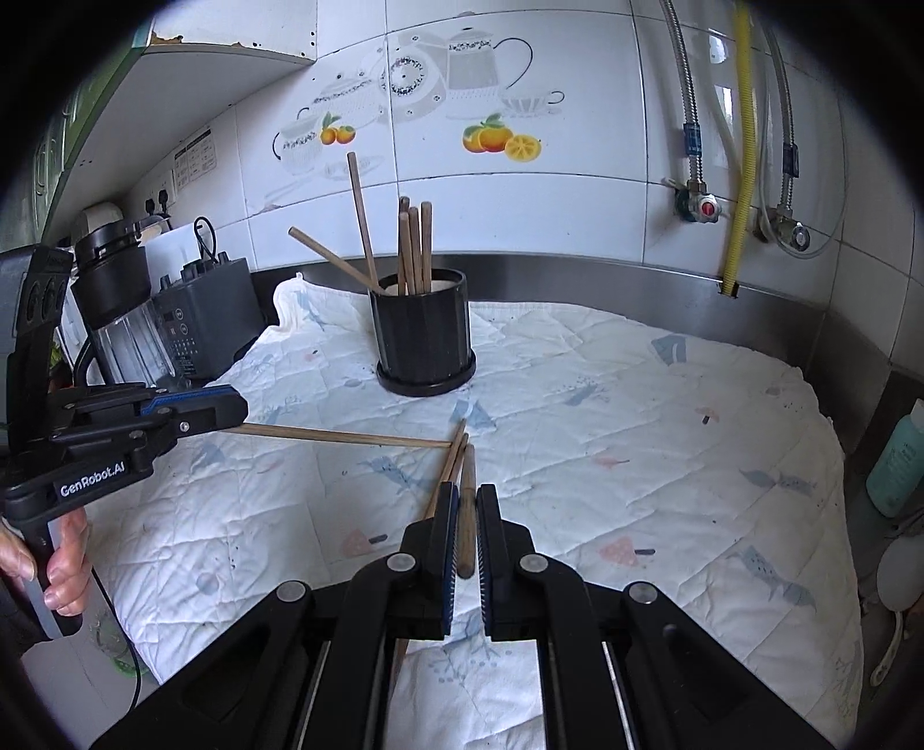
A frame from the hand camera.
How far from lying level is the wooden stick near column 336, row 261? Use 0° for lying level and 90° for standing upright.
46 degrees

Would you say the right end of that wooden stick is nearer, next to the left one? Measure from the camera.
no

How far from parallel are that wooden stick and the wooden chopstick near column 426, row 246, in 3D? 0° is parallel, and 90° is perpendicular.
35 degrees

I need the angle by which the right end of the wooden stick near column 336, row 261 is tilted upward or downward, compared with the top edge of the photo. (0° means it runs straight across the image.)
downward by 35 degrees

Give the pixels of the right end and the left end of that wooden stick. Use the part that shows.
column 384, row 294 and column 289, row 228

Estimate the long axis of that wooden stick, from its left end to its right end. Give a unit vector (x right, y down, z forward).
(0.51, 0.33, 0.79)

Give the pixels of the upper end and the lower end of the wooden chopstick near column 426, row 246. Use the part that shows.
column 426, row 201 and column 427, row 292

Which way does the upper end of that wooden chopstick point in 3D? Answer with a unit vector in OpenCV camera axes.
(0.07, -0.35, -0.94)

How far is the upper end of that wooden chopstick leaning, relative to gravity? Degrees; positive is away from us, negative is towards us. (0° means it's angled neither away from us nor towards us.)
-40

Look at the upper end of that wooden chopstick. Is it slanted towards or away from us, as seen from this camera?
towards us

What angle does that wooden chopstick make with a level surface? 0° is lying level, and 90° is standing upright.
50 degrees

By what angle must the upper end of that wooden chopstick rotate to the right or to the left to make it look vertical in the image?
turn it to the right by 1 degree

